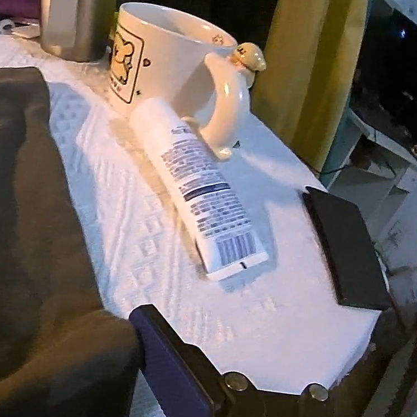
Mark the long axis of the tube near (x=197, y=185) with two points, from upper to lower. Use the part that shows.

(x=140, y=102) and (x=245, y=274)

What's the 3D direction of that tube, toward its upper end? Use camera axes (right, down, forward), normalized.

x=-0.51, y=-0.82, z=0.25

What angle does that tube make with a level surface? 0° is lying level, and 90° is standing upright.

10 degrees

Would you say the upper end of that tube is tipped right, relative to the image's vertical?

no

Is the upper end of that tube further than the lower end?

yes

